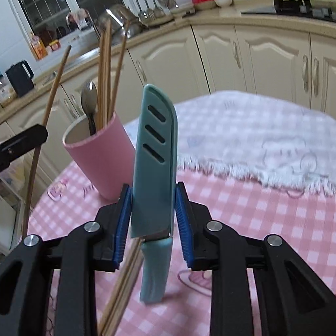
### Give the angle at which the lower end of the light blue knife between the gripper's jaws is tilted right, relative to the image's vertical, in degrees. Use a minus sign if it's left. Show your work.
Ends: lower (155, 303); upper (155, 84)
Result: 0

